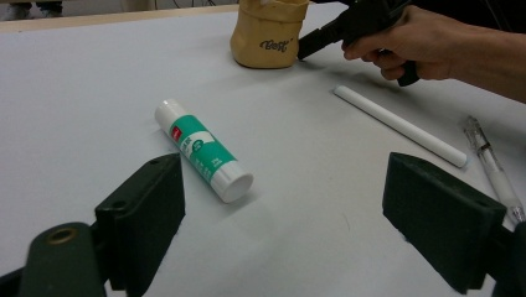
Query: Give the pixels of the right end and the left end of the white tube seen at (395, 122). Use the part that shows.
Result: (466, 163) and (336, 87)
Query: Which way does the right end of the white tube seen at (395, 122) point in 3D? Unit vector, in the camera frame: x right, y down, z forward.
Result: x=0.67, y=0.57, z=-0.48
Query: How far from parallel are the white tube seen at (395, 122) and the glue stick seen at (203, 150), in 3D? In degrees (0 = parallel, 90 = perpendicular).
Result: 2°.
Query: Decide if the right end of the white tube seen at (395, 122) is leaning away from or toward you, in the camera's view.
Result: Toward.
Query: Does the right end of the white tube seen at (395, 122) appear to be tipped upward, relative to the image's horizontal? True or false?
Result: False.
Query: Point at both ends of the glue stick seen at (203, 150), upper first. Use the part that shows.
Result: (161, 103) and (242, 196)
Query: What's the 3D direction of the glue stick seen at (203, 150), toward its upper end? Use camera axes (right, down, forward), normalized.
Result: x=-0.64, y=-0.60, z=0.48
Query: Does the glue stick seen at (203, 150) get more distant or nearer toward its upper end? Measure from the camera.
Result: More distant.
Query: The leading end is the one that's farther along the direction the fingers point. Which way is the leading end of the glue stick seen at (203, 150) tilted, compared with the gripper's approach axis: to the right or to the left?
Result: Left.
